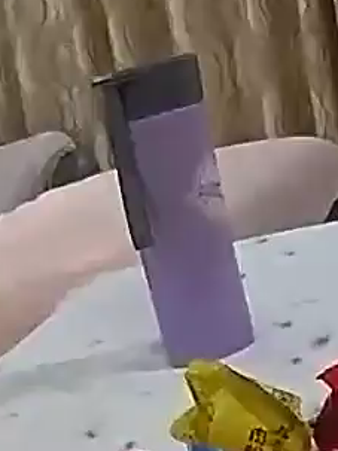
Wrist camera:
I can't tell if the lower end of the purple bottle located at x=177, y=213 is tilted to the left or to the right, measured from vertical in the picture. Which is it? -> right
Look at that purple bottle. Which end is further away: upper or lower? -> lower
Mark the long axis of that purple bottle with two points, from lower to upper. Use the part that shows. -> x=218, y=359 and x=144, y=65
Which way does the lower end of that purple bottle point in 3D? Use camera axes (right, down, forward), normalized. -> [0.28, 0.94, 0.20]
